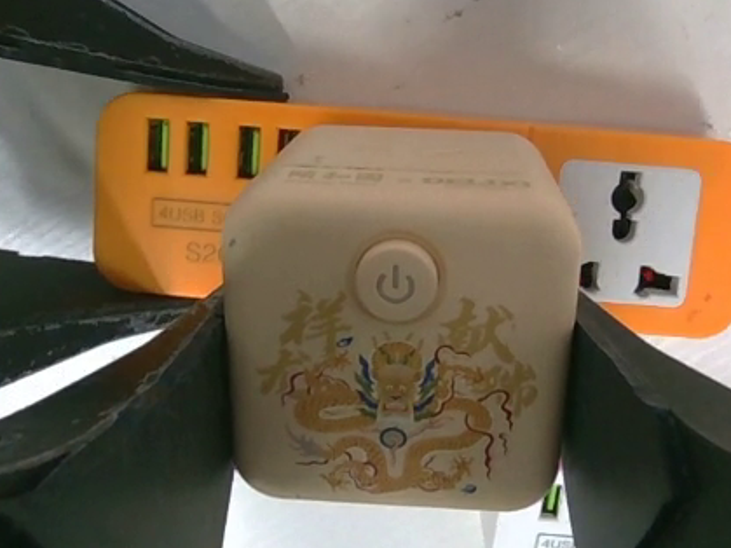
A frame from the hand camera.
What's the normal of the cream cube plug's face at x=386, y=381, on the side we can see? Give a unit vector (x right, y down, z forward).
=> [-0.08, 0.31, -0.95]
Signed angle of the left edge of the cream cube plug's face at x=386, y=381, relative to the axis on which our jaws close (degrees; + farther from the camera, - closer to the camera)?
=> 1
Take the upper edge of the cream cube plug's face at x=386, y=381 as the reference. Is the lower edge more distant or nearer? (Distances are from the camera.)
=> more distant
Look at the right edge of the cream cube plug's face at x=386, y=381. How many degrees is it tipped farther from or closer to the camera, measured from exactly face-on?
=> closer to the camera by 3°
